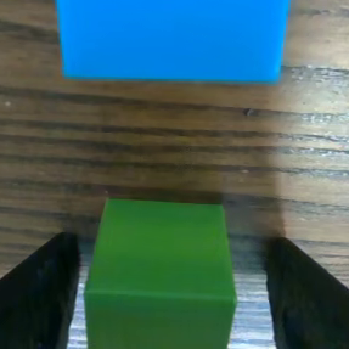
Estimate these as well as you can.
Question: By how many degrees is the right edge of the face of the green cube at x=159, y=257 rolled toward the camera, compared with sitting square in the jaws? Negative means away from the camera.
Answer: -6

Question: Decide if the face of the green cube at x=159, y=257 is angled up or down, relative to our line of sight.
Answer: Up

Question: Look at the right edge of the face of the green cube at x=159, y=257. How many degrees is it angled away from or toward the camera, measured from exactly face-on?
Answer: 4 degrees away from the camera

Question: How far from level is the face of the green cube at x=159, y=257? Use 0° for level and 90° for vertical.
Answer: 89 degrees

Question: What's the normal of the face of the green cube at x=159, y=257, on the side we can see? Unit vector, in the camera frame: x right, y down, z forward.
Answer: (0.07, -0.84, -0.54)

